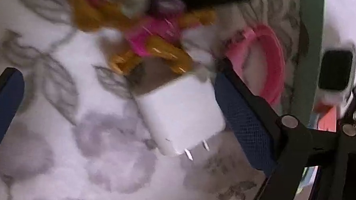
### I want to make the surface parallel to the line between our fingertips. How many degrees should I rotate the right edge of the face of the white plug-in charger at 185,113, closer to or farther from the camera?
Turn it closer to the camera by 7 degrees

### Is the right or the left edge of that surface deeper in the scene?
Right

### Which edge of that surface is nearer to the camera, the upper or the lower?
Upper

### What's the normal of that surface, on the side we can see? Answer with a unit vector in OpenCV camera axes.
(0.37, 0.23, -0.90)

